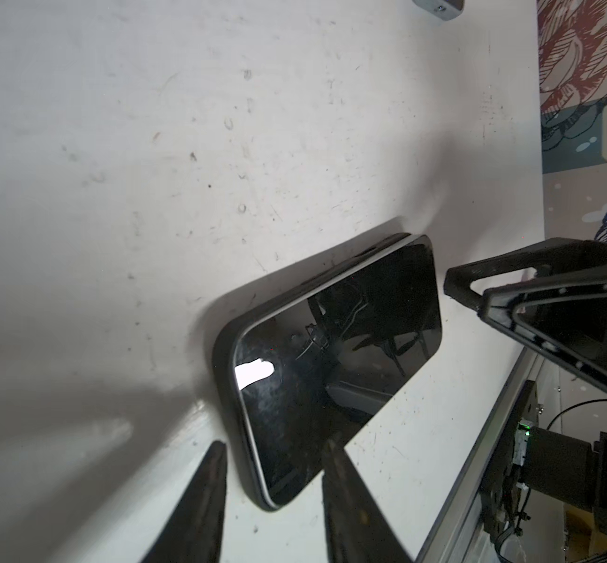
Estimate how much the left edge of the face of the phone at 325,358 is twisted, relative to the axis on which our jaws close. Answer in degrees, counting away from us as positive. -39
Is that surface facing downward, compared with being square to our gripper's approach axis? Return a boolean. false
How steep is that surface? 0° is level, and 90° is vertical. 2 degrees
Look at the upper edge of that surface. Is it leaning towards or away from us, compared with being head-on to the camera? towards us
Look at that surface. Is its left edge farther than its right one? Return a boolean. false
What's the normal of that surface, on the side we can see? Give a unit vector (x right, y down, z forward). (0.71, 0.08, -0.70)
